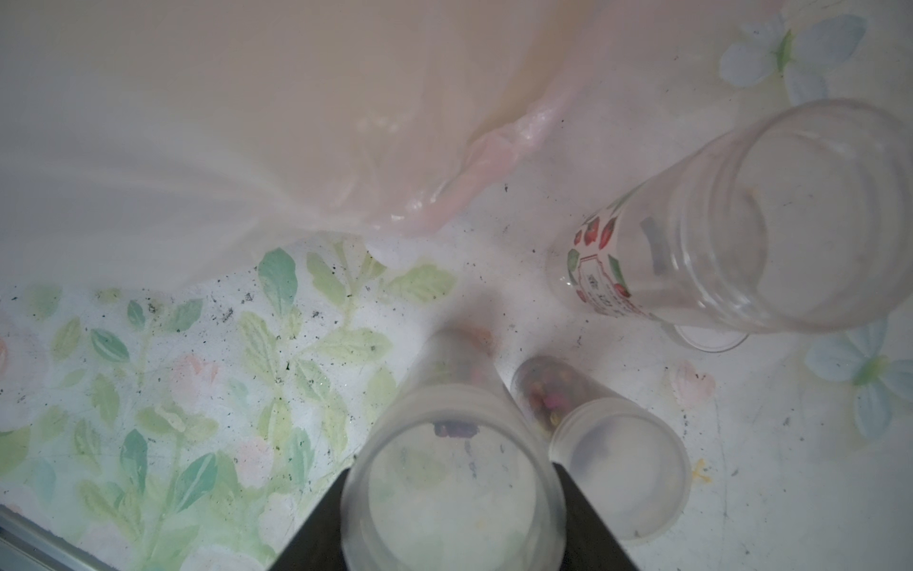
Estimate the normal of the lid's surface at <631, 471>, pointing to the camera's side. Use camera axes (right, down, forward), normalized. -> [-0.03, -0.01, -1.00]
